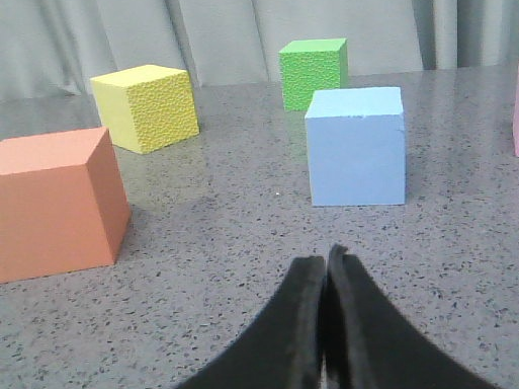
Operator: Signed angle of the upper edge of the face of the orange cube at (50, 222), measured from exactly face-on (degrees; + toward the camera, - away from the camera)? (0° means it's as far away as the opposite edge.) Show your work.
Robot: Normal (right, down, forward): (0.10, 0.44, -0.89)
Result: 30
